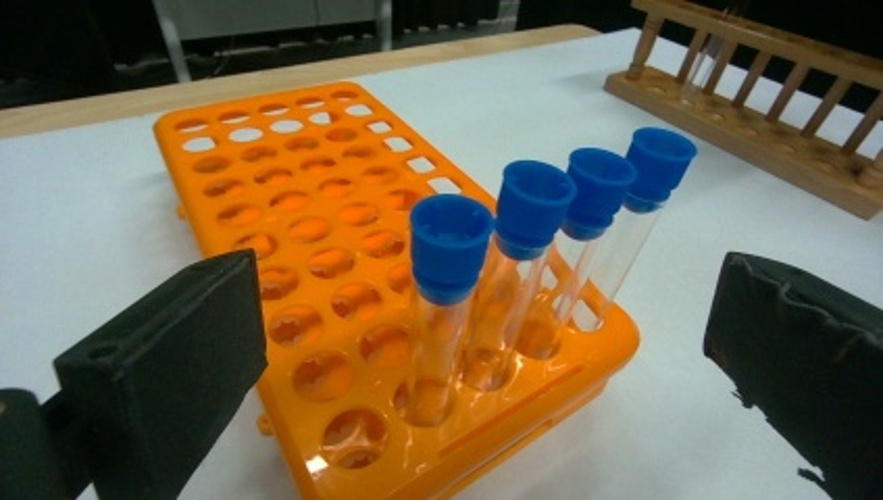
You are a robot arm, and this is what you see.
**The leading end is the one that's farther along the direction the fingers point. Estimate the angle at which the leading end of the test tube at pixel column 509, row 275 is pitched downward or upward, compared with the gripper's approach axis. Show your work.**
Ends: lower column 475, row 388; upper column 544, row 163
Axis, upper to lower (right, down, forward): x=-0.11, y=0.73, z=0.67
Fingers: x=0.00, y=-0.30, z=0.95
Result: 65 degrees down

